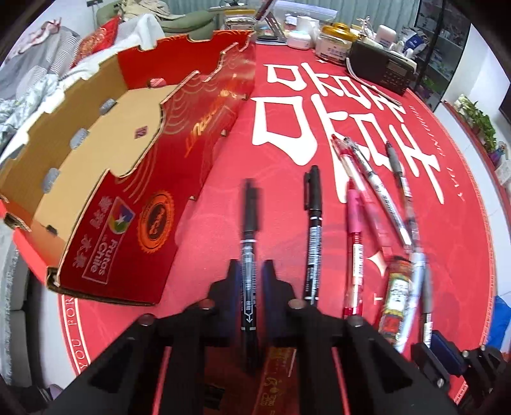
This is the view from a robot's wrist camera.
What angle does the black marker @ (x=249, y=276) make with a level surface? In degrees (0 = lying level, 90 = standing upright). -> 0 degrees.
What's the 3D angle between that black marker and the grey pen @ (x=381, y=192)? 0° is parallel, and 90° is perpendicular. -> 18 degrees.
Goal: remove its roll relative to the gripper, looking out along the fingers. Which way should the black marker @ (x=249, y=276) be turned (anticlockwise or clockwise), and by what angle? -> Turn it anticlockwise by 1 degree.
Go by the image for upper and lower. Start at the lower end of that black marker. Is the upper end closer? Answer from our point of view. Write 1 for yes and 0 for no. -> 0
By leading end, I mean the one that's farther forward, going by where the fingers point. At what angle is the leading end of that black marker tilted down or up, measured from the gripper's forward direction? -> Up by 49 degrees.
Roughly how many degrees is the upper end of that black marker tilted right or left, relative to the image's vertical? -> Right by 1 degree.
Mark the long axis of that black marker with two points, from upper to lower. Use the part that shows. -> (x=250, y=179) and (x=248, y=372)
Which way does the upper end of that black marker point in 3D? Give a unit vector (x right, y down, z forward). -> [0.00, -0.88, 0.48]
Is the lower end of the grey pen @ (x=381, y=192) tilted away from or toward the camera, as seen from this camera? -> Toward.
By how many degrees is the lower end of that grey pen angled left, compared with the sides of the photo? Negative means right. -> -30
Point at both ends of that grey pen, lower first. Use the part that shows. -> (x=410, y=251) and (x=344, y=138)
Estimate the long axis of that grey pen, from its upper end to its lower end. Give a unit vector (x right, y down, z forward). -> [0.30, 0.85, -0.44]
